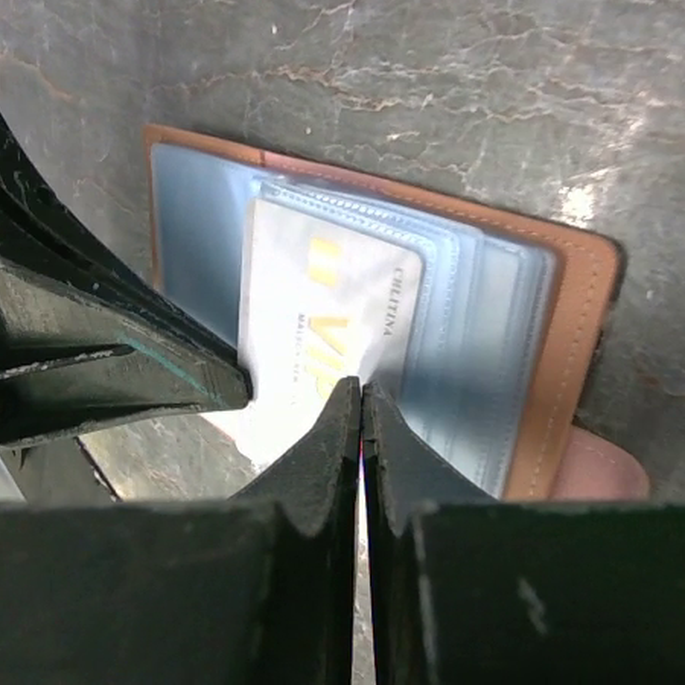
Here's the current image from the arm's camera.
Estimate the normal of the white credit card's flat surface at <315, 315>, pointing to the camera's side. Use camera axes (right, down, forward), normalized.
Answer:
(-0.61, 0.28, -0.75)
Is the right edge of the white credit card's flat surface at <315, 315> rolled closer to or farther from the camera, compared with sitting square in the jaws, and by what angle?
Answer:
closer to the camera by 35°
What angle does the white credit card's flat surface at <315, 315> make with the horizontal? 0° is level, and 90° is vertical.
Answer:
6°
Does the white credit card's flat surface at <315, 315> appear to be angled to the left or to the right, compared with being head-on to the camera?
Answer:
to the left
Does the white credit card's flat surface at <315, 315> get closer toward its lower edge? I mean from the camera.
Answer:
nope
